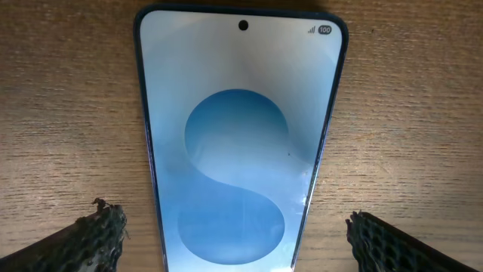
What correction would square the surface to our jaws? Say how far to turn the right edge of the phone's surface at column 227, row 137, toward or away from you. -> turn it 2° toward me
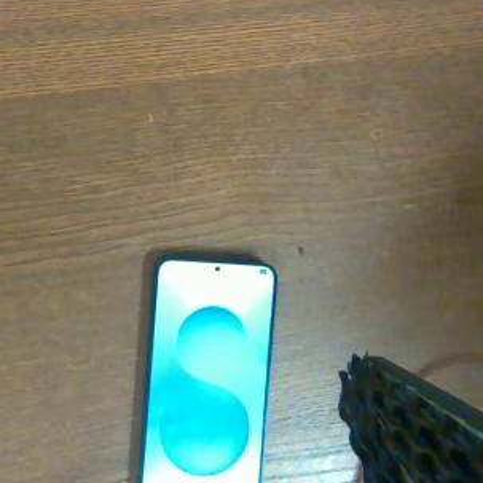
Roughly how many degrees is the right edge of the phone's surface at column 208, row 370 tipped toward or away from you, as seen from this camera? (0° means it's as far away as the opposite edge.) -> 16° away
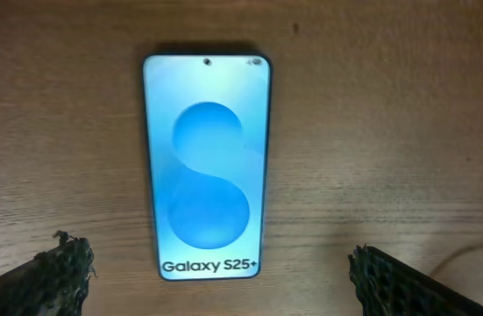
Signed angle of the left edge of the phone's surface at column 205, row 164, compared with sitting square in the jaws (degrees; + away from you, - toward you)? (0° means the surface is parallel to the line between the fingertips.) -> -4
